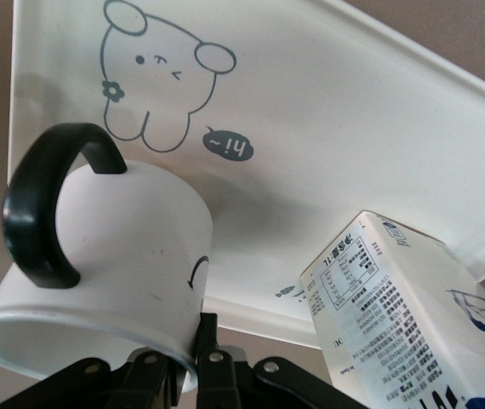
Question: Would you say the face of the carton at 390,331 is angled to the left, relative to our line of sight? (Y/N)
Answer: Y

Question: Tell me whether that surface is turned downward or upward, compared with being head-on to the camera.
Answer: Upward

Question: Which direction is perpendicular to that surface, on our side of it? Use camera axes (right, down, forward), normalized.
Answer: [-0.87, -0.30, -0.39]

